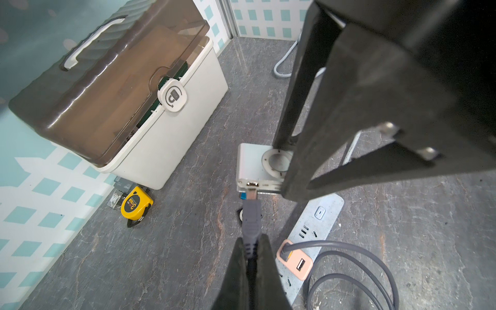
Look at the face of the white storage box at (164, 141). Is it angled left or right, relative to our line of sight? Right.
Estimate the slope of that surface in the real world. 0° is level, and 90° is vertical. 84 degrees.
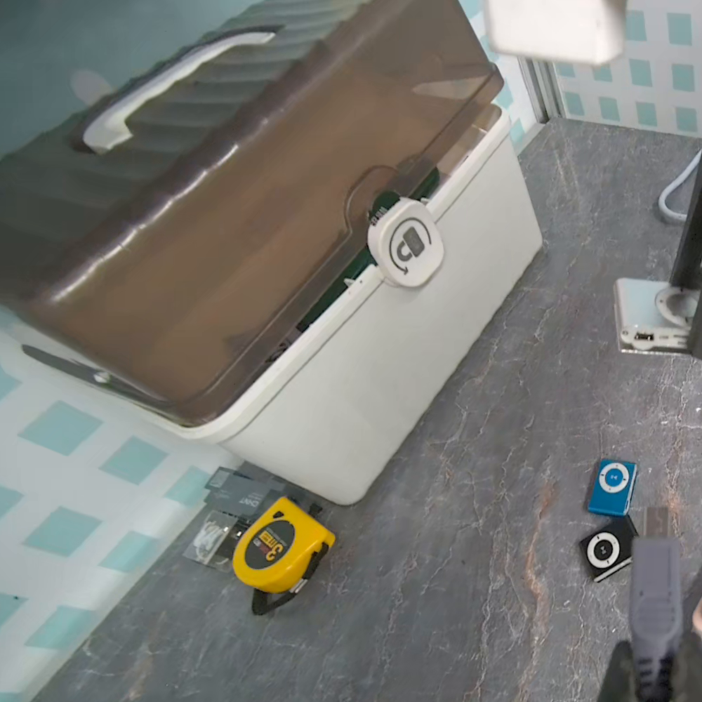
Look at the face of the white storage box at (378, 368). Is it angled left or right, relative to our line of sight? Right.
